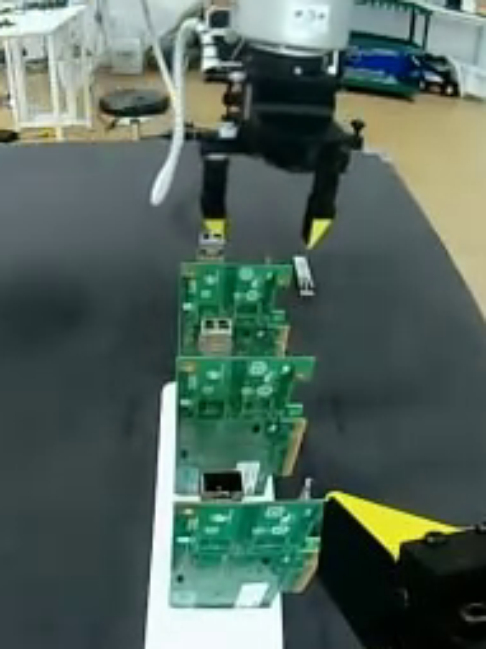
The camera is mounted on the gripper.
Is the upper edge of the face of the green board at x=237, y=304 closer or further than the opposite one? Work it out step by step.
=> Normal (right, down, forward): (0.08, 0.62, -0.78)
Result: closer
